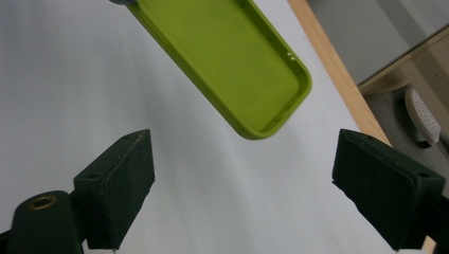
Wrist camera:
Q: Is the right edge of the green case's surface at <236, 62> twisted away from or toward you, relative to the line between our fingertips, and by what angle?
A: 20° away
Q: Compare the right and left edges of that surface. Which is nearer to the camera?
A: left
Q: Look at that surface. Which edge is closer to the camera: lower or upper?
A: lower
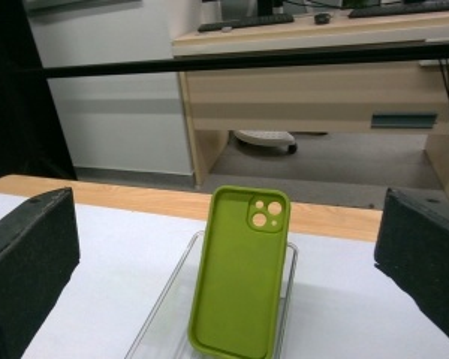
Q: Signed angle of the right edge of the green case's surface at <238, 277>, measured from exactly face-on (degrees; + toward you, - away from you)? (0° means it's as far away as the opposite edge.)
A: 10
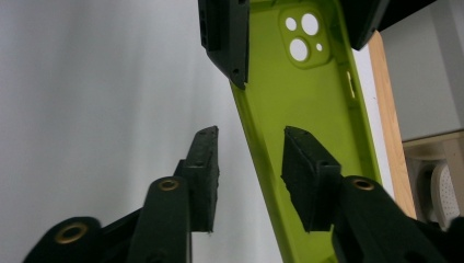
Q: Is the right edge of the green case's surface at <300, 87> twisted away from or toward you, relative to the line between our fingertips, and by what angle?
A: 21° away
